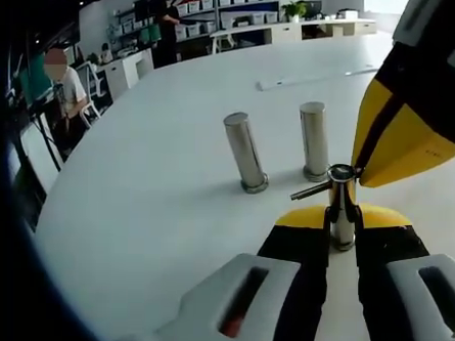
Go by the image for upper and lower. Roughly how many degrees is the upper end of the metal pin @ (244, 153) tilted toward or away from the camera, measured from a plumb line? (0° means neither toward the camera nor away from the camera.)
0 deg.
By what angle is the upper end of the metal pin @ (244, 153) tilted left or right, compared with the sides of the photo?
17 deg left.
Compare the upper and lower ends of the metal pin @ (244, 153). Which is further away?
Lower.
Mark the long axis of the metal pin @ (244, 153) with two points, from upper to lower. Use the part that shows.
(234, 113) and (258, 192)
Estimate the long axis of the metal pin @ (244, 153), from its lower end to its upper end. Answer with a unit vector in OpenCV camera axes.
[-0.29, -0.75, -0.59]
